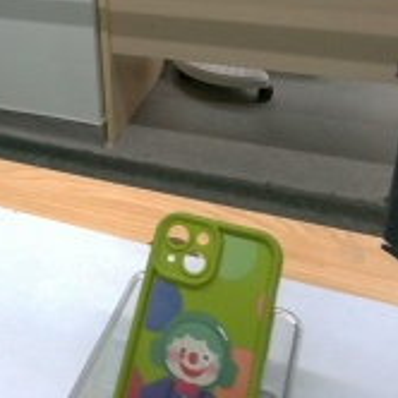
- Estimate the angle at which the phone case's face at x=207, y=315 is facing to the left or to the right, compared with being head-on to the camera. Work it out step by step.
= Normal (right, down, forward): [-0.15, -0.25, -0.96]
Result: to the left by 8°
